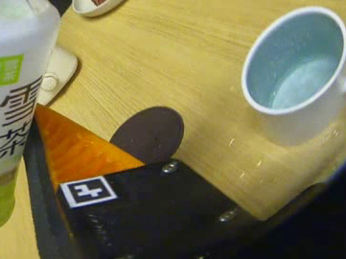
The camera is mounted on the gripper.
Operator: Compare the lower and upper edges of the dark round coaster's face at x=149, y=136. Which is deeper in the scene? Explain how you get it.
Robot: Normal (right, down, forward): (-0.47, -0.31, -0.83)
Result: Upper.
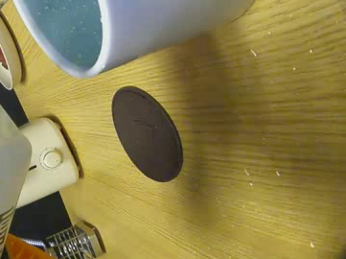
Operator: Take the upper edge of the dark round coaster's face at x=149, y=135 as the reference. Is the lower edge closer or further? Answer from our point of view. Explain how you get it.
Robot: Normal (right, down, forward): (-0.68, 0.43, -0.60)
Result: Further.
